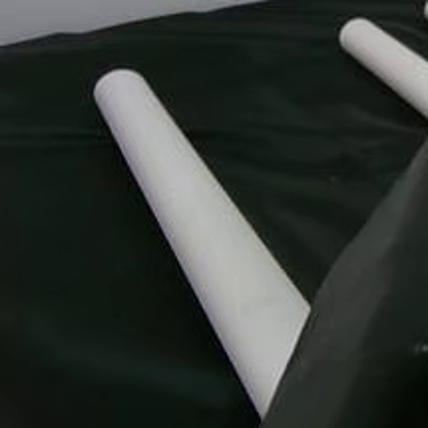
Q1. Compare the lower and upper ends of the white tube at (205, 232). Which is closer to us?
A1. Lower

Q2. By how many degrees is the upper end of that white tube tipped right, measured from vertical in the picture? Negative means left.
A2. -29

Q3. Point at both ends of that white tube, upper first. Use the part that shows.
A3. (115, 70) and (294, 392)

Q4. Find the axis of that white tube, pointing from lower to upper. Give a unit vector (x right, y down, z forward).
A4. [-0.31, -0.55, 0.77]

